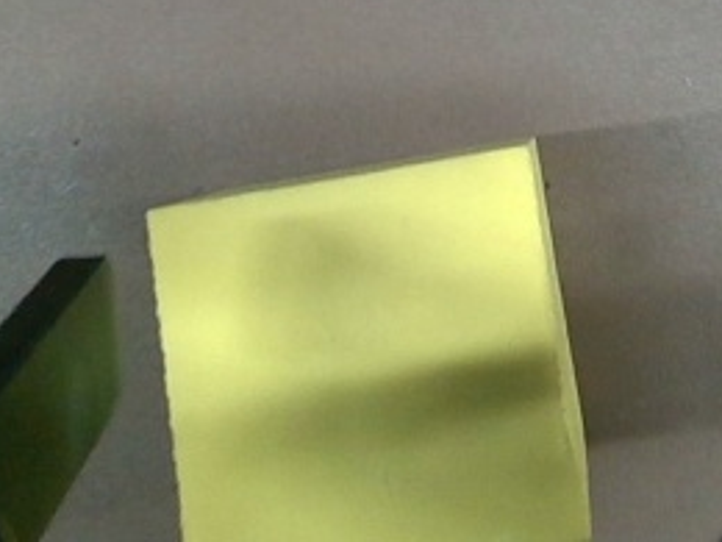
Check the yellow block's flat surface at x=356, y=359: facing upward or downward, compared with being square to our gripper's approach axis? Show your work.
Normal (right, down, forward): x=-0.17, y=0.13, z=-0.98
Fingers: x=0.11, y=-0.45, z=0.89
Result: Up.
